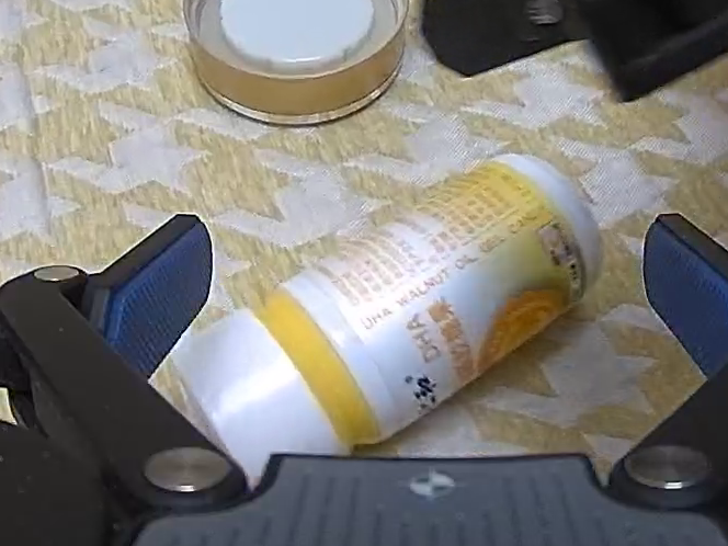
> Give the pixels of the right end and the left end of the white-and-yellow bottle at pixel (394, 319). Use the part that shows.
(582, 196) and (200, 431)
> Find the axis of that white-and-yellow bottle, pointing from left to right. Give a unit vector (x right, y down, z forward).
(0.83, -0.49, 0.27)
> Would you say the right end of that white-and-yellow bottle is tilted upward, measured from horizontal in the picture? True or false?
true
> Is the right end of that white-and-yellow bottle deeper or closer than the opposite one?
deeper
